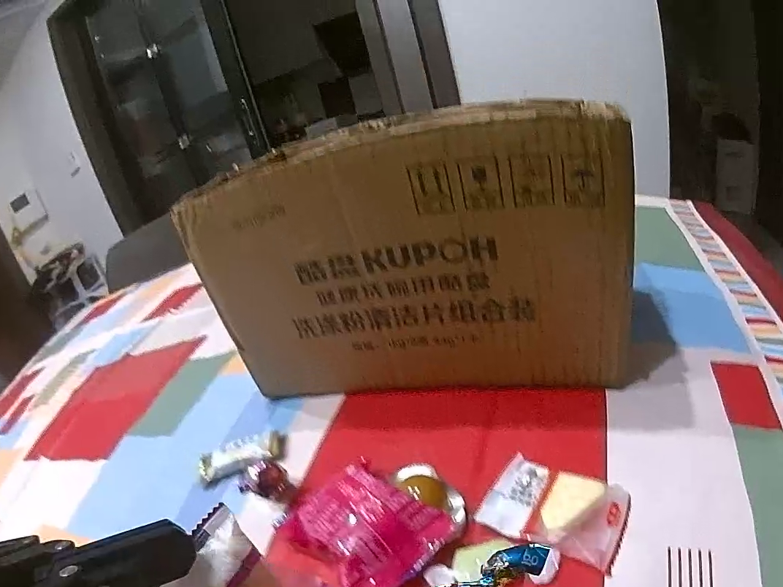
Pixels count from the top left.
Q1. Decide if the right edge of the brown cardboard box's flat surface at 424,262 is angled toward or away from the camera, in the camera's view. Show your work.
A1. Normal (right, down, forward): (-0.25, 0.49, -0.83)
Result: Toward

